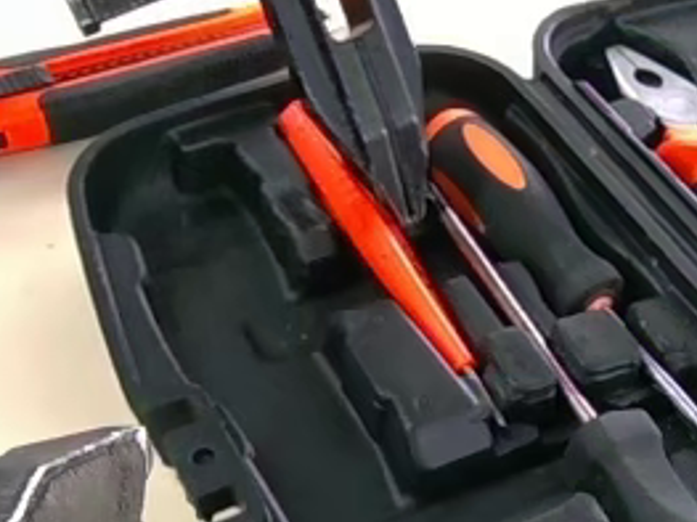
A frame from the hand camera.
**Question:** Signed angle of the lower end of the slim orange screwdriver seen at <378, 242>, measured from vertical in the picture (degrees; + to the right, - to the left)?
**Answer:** 35

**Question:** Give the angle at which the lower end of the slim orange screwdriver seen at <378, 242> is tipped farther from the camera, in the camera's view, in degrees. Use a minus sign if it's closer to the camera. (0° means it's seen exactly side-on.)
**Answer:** -32

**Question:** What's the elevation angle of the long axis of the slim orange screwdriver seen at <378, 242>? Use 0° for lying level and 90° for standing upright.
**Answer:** 10°

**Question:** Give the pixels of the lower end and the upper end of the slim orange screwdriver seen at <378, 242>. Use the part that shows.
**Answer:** <468, 371> and <284, 108>

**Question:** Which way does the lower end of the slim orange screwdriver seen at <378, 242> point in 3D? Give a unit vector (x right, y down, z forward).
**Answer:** (0.48, 0.70, -0.52)

